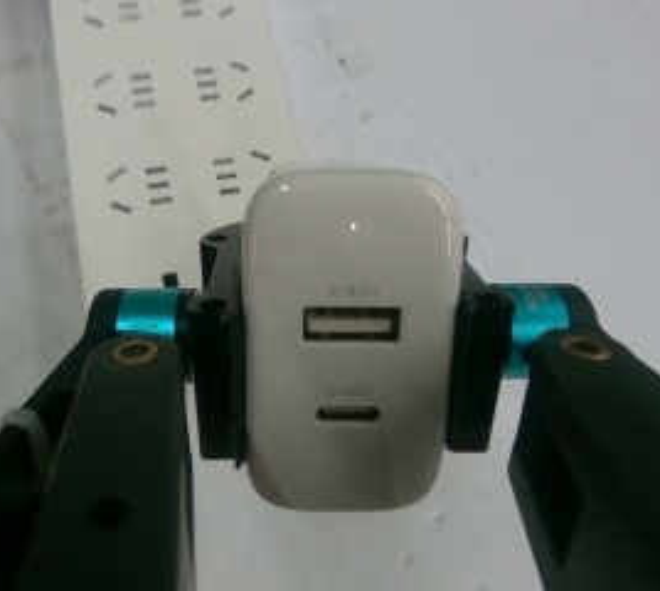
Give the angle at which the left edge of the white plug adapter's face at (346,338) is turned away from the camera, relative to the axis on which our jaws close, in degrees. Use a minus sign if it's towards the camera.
2
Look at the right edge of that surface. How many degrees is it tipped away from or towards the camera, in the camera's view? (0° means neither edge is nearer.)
5° away from the camera
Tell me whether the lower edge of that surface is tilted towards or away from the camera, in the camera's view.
Away from the camera
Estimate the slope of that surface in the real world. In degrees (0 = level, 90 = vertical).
32°
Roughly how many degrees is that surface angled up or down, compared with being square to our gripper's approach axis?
5° up
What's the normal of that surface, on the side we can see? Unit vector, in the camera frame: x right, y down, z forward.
x=0.06, y=0.22, z=-0.97
